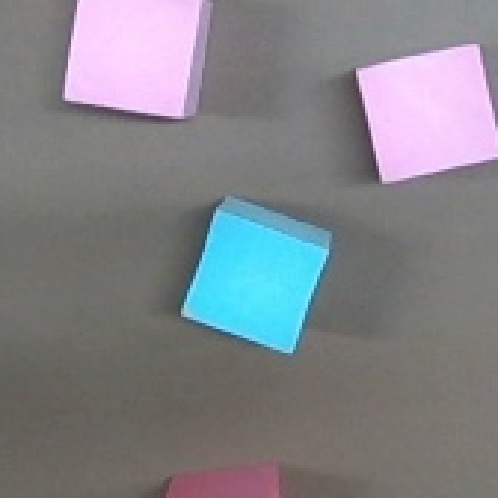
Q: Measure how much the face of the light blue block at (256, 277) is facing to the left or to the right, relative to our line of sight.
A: 7° to the left
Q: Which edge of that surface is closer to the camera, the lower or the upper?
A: The upper edge
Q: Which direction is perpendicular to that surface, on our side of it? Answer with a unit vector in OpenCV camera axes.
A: [-0.12, 0.18, -0.98]
